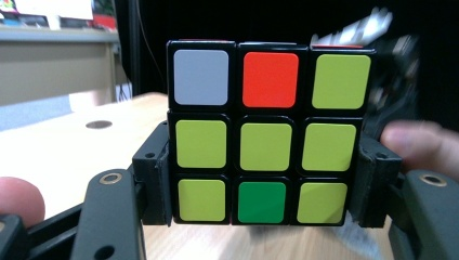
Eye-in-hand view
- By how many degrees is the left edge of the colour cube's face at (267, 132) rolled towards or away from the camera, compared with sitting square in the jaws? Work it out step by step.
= Normal (right, down, forward): (-0.03, 0.26, -0.97)
Line between the fingertips: (1.00, 0.00, 0.00)
Result: away from the camera by 2°
